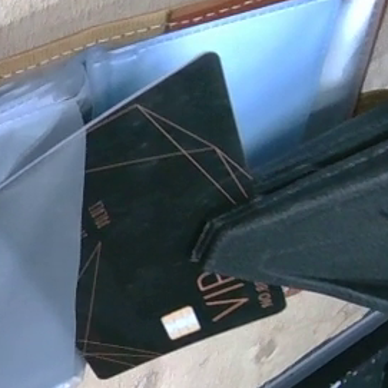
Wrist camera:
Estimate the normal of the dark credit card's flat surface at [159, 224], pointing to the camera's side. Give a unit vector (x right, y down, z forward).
[0.37, 0.51, -0.77]
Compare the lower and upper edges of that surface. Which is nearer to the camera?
Upper
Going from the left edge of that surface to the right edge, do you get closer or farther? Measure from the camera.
Farther
